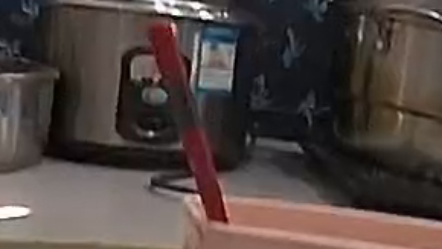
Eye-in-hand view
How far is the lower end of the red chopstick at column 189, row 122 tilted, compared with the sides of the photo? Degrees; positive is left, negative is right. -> -16
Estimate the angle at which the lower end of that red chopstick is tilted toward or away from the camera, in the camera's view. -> away by 23 degrees
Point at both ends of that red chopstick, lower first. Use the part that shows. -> column 218, row 225 and column 158, row 20
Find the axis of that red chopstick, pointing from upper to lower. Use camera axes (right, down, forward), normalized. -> [0.21, 0.89, 0.40]
